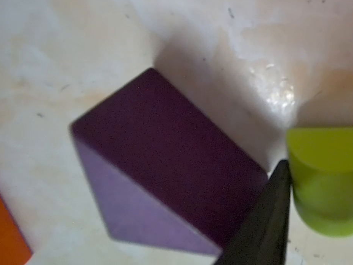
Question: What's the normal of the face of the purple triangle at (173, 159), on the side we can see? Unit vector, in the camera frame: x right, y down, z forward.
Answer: (0.38, -0.32, -0.87)

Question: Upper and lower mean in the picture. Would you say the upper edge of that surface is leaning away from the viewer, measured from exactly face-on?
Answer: Yep

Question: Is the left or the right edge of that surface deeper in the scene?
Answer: Right

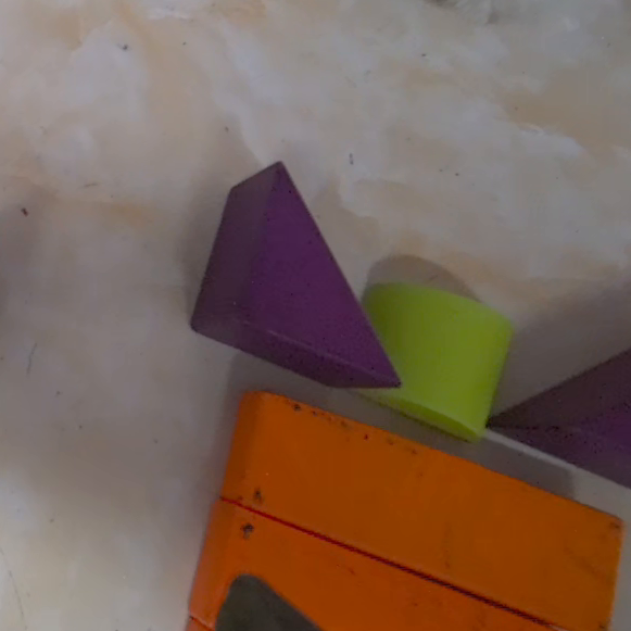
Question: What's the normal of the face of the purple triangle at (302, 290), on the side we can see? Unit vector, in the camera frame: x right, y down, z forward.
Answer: (0.49, -0.09, -0.87)

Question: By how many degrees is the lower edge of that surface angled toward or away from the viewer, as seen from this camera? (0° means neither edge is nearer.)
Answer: Toward by 8 degrees

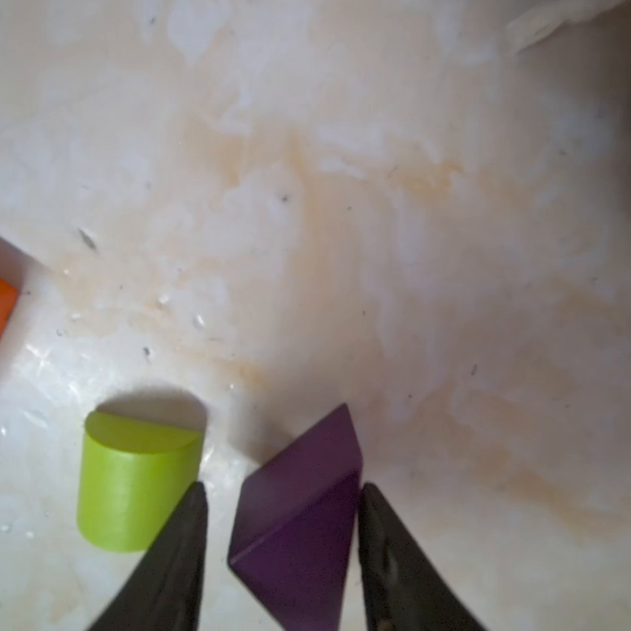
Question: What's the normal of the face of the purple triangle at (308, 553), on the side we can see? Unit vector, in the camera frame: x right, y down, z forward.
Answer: (0.22, 0.13, -0.97)

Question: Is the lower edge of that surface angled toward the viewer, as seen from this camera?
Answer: Nope

